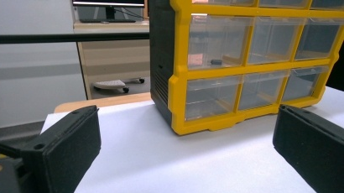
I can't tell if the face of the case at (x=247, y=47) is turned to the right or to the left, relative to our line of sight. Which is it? right
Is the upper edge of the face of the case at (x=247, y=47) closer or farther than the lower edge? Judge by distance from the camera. closer
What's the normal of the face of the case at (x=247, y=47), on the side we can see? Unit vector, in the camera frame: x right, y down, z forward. x=0.40, y=0.42, z=-0.82
